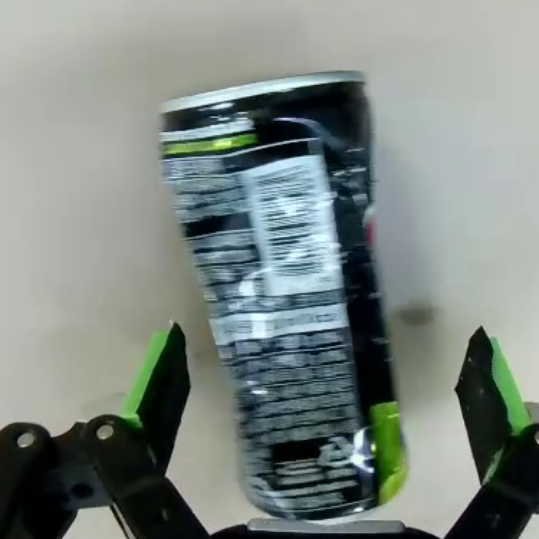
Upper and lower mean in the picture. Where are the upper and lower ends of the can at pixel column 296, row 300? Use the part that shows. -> column 262, row 81 and column 329, row 518
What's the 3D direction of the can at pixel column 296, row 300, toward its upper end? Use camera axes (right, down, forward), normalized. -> (-0.15, -0.96, -0.24)
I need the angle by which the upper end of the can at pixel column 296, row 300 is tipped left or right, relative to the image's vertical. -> left by 9°
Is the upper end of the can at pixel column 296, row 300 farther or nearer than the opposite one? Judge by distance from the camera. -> nearer
